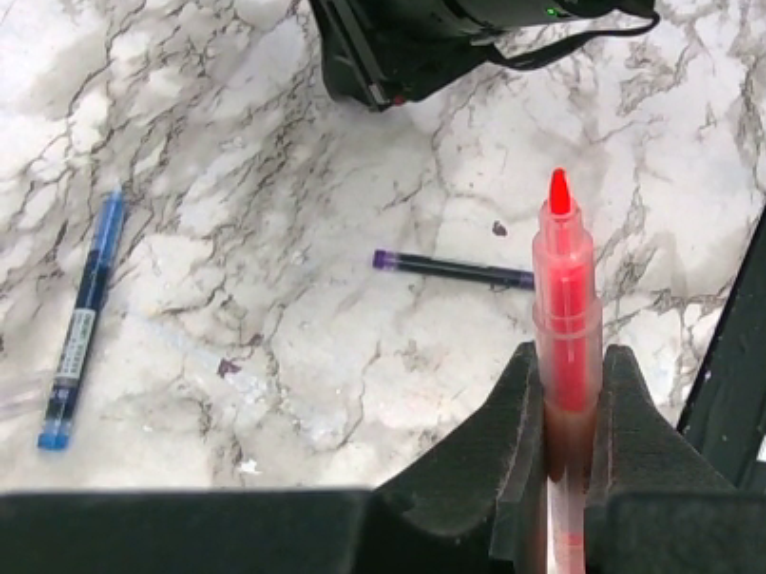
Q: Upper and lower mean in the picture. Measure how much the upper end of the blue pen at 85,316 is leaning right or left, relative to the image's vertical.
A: 15 degrees right
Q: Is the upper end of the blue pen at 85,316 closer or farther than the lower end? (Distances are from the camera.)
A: farther
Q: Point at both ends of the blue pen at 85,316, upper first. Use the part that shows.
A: 119,190 and 49,449
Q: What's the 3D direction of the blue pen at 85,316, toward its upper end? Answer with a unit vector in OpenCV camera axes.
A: x=0.08, y=-0.92, z=0.37
